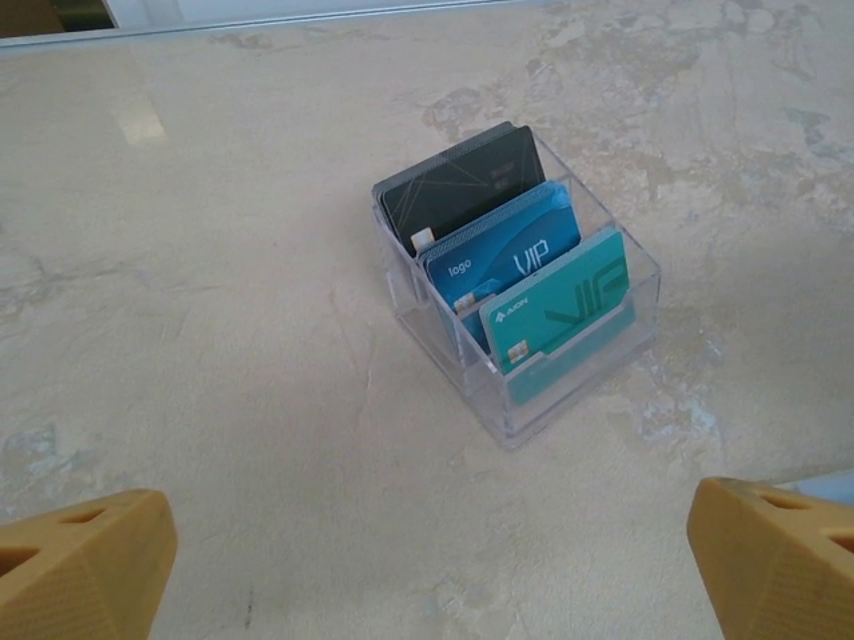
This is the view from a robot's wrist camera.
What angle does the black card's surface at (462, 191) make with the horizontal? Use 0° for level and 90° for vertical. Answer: 49°
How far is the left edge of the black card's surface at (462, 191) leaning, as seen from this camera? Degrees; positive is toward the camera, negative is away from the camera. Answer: 31
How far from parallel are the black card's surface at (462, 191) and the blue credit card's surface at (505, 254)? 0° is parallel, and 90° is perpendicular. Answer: 1°
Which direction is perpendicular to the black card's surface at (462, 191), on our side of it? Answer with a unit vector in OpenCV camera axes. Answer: x=0.46, y=0.18, z=-0.87
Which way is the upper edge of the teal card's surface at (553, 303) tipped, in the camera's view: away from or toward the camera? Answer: toward the camera
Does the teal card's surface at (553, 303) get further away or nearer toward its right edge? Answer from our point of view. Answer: further away
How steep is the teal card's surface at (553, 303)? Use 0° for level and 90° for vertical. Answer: 56°
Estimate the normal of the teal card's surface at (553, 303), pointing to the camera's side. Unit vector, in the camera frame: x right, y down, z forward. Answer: x=0.51, y=0.27, z=-0.82
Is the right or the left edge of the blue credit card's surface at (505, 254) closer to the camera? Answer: the left edge
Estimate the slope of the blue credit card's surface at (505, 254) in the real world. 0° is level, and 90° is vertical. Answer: 48°
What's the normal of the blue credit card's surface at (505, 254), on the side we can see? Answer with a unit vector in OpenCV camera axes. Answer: x=0.46, y=0.16, z=-0.88
